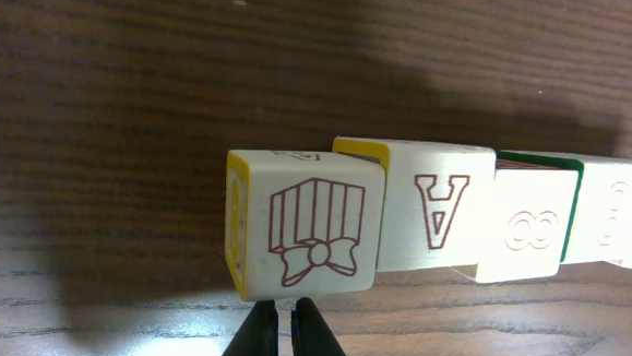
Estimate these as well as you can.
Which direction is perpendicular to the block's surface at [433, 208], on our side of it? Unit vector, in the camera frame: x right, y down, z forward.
(0.36, 0.18, -0.92)
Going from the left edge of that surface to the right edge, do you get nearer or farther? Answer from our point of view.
farther
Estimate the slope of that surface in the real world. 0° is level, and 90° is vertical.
2 degrees
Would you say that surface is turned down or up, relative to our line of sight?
down
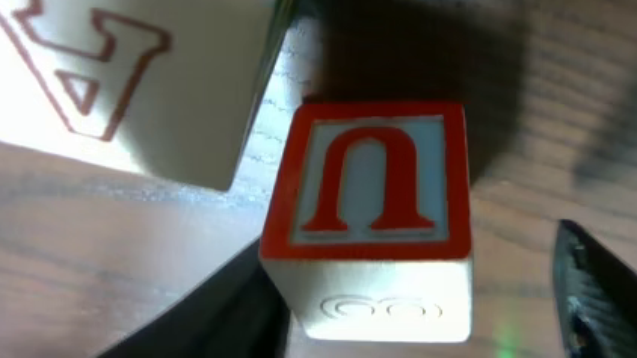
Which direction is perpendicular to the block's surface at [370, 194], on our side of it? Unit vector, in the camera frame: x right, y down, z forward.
(-0.20, -0.51, -0.84)
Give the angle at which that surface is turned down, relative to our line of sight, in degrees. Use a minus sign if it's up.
-29
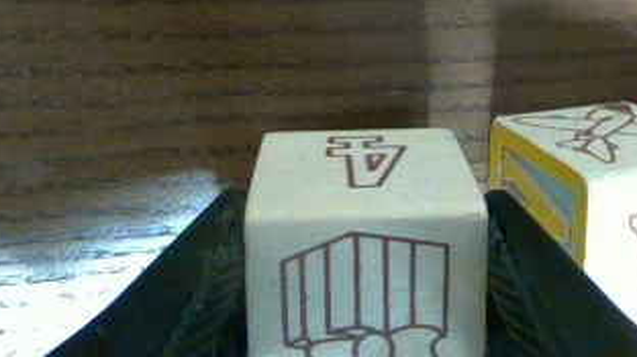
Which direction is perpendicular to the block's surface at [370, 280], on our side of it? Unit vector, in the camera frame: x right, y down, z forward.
(0.02, 0.45, -0.89)
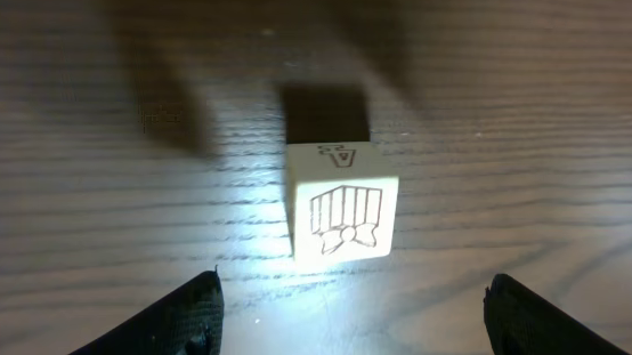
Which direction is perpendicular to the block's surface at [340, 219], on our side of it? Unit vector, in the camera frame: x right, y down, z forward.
(0.16, 0.48, -0.86)
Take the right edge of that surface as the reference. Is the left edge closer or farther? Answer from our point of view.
closer
